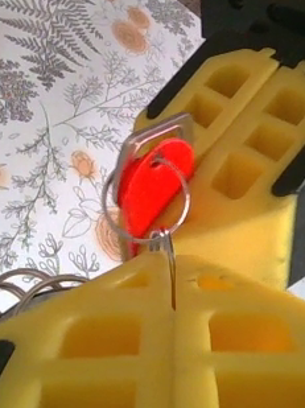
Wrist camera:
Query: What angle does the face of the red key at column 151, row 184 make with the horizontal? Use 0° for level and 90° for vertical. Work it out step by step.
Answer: Normal (right, down, forward): x=0.66, y=0.41, z=-0.63
Up: x=0.59, y=-0.46, z=-0.67
Result: 52°.
